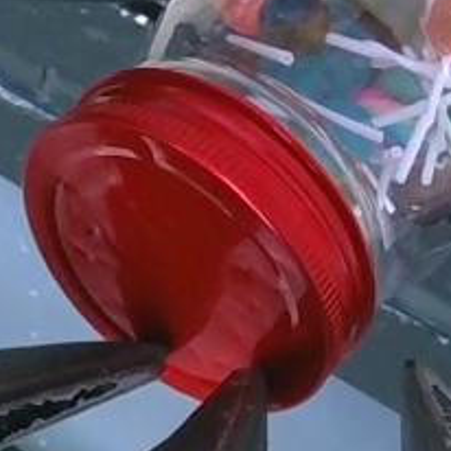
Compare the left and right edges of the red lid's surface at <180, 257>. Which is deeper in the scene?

Left.

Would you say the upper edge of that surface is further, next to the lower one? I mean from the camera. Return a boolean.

False

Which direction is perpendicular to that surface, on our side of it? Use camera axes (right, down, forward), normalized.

[-0.59, 0.53, -0.61]

